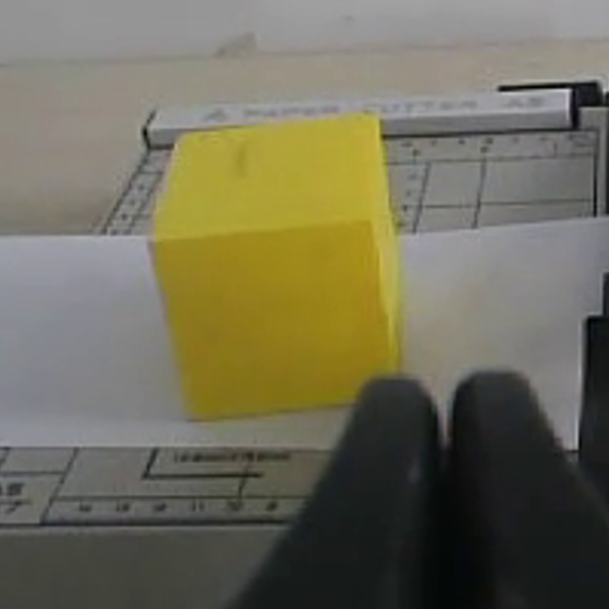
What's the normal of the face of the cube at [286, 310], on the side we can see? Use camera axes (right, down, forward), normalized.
(-0.03, 0.58, -0.81)
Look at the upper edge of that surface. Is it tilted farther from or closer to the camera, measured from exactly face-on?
Closer to the camera.
